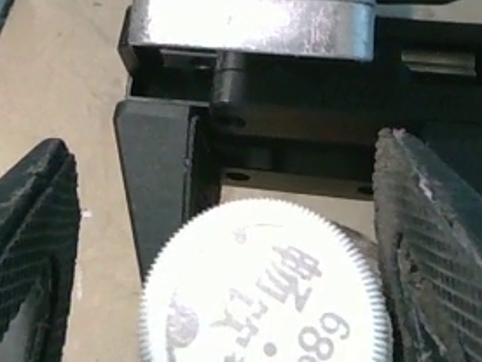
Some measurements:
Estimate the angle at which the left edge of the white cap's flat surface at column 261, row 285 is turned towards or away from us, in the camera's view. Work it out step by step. Normal (right, down, forward): [-0.06, -0.30, -0.95]
Result: away from us by 2 degrees
